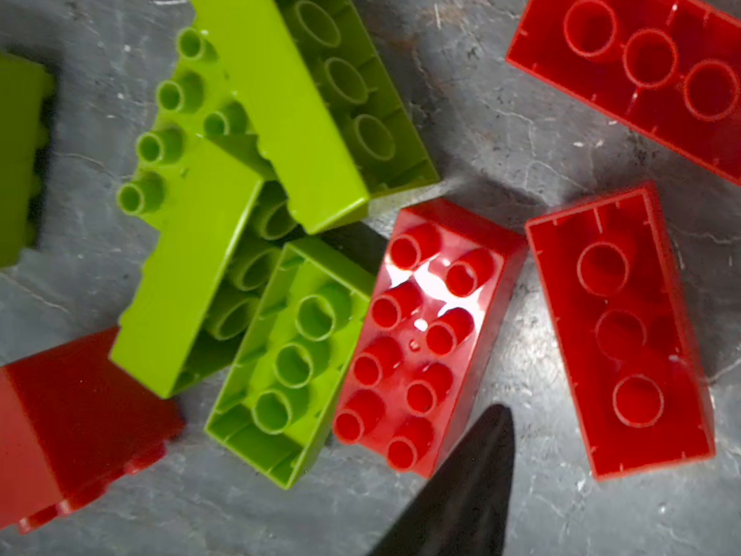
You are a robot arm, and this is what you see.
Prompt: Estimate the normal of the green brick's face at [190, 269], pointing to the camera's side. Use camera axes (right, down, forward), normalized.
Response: [-0.59, 0.28, -0.76]

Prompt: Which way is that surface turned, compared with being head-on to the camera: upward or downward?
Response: down

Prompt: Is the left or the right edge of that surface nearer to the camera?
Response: right

